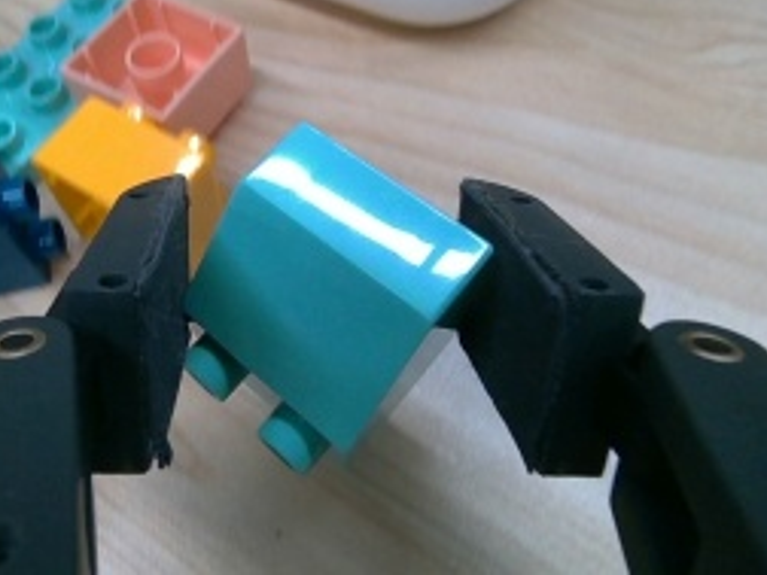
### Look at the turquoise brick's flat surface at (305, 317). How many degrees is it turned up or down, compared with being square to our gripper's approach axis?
Up by 5 degrees.

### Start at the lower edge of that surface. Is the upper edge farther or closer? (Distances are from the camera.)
Closer.

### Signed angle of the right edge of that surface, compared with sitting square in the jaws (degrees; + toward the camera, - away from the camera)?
29

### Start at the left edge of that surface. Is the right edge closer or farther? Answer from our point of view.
Closer.

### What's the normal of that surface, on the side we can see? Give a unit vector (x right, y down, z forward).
[-0.33, 0.29, -0.90]

